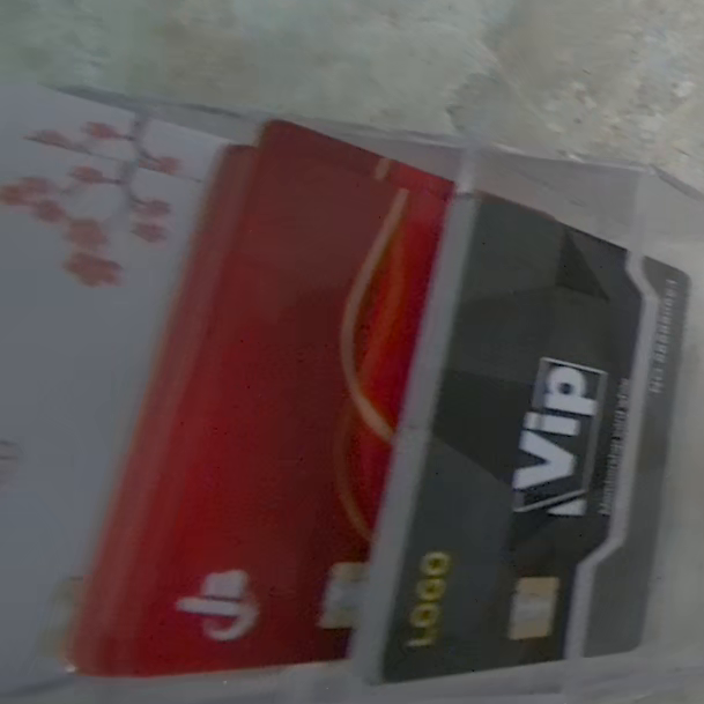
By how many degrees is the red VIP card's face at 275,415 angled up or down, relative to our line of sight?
Up by 4 degrees.

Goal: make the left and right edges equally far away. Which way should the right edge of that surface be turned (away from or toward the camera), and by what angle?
Turn it toward the camera by 9 degrees.

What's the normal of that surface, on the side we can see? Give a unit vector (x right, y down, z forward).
[0.20, -0.11, -0.97]

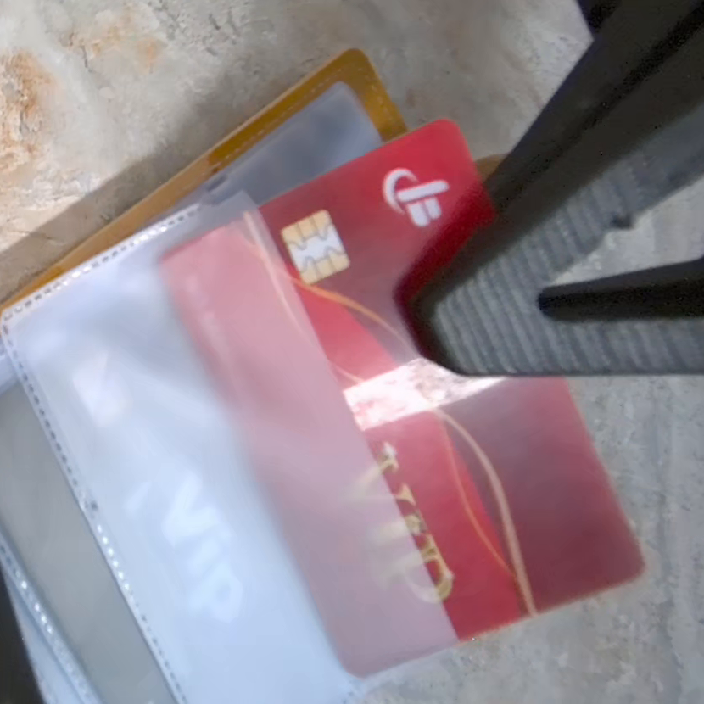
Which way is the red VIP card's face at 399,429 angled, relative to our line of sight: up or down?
Down.

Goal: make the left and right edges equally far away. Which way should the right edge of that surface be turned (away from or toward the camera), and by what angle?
Turn it toward the camera by 25 degrees.

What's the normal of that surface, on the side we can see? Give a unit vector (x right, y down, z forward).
[0.37, 0.13, -0.92]

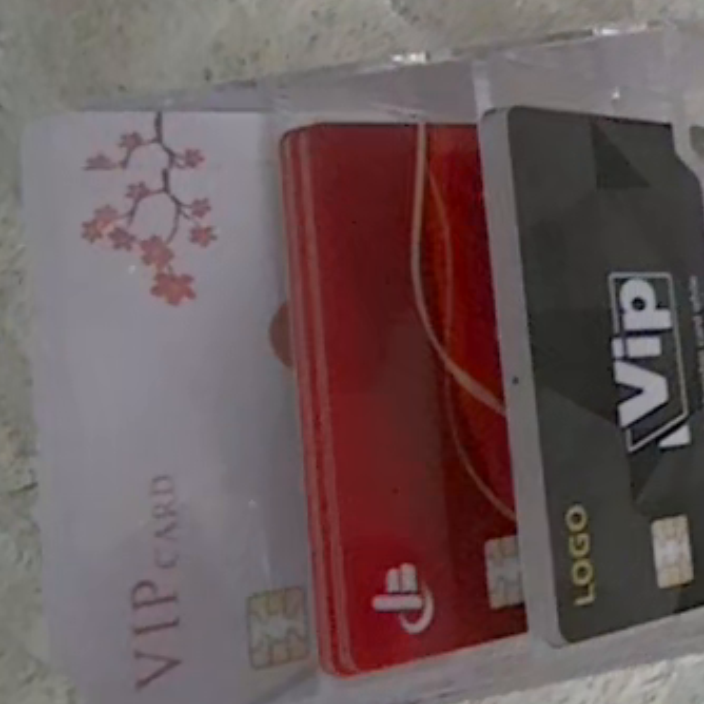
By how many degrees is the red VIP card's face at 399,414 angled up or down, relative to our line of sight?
Up by 5 degrees.

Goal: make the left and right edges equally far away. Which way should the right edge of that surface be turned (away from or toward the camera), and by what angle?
Turn it toward the camera by 18 degrees.

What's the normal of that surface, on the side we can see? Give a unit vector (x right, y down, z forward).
[0.28, -0.11, -0.95]

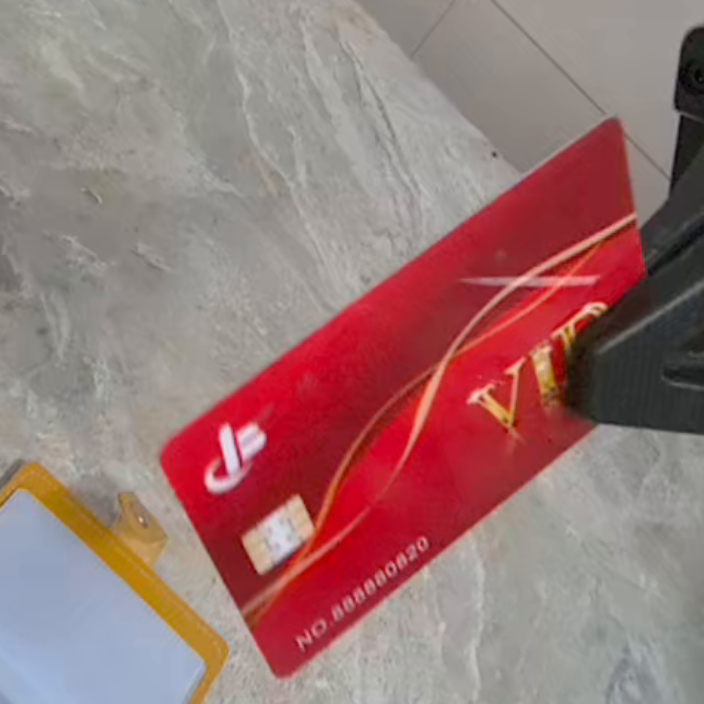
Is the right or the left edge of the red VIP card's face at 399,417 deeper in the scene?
The right edge.

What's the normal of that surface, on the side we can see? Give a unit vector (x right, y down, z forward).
[0.53, 0.42, -0.74]

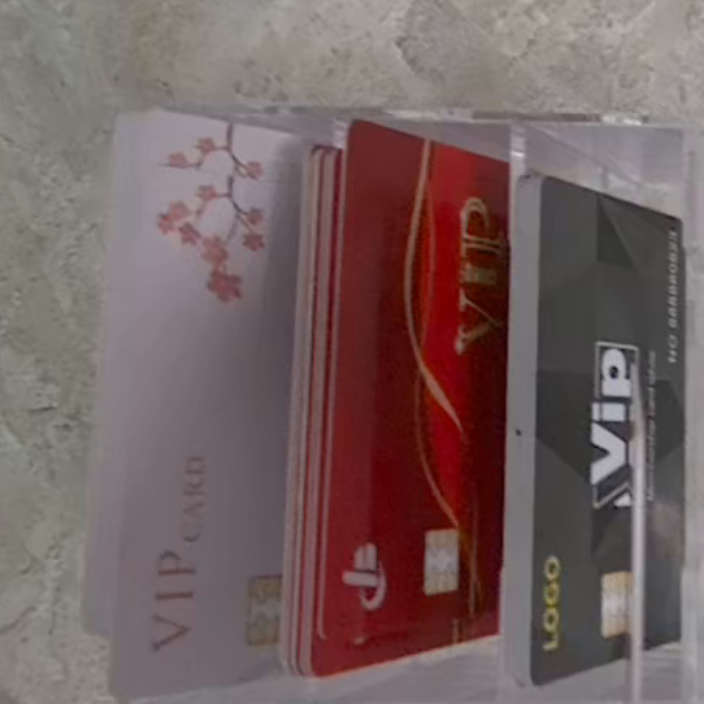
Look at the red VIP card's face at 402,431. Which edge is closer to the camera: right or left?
The left edge.

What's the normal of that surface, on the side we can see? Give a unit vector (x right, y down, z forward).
[0.57, -0.01, -0.82]

